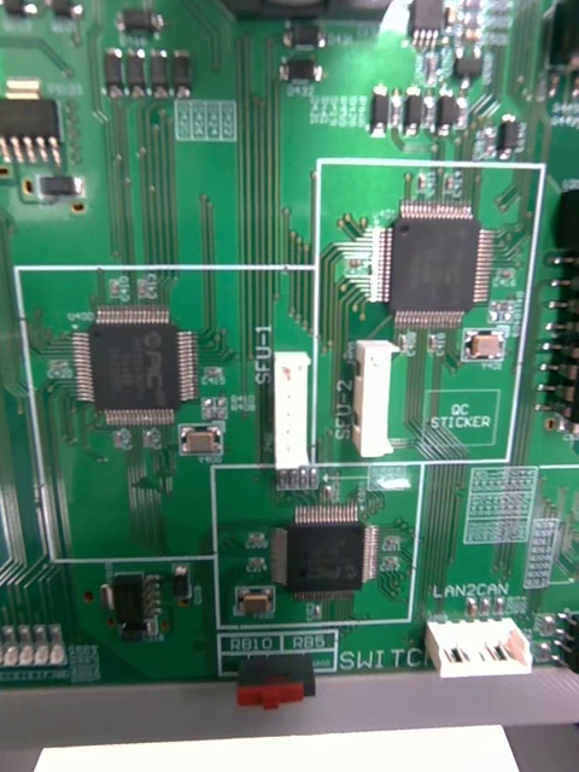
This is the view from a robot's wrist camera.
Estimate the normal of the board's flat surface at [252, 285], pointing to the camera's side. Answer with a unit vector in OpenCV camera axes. [0.07, 0.25, -0.97]
